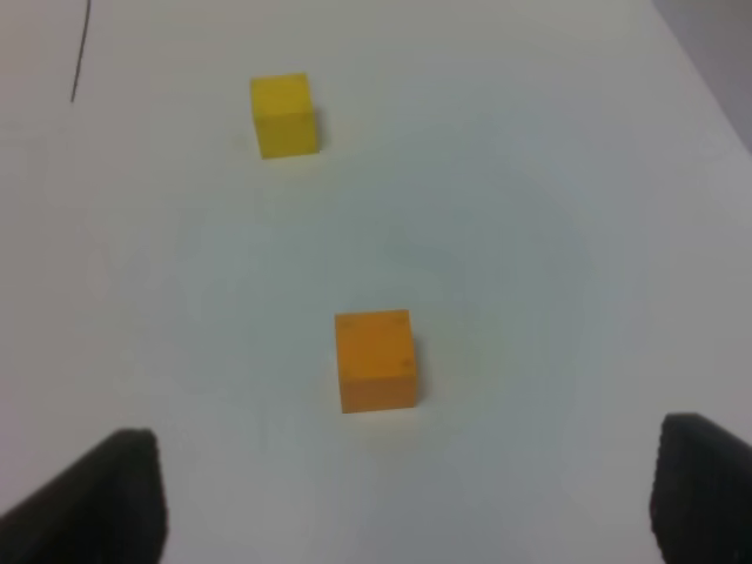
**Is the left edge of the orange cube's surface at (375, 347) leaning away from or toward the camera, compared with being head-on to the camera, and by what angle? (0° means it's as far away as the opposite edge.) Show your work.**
Normal (right, down, forward): (0.00, -0.54, -0.84)
Result: 0 degrees

